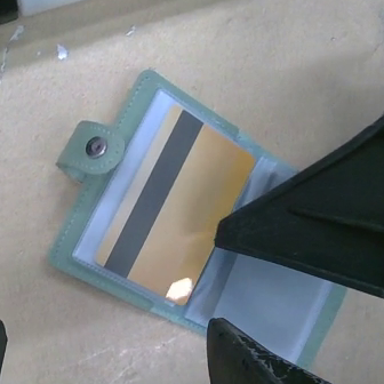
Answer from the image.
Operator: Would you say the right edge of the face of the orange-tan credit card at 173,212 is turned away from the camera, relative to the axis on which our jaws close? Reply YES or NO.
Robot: YES
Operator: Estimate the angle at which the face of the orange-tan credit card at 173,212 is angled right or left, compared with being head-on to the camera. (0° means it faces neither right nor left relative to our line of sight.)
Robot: 18 deg right
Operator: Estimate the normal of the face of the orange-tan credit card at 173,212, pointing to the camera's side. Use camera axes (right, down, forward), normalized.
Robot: x=0.35, y=-0.08, z=-0.93
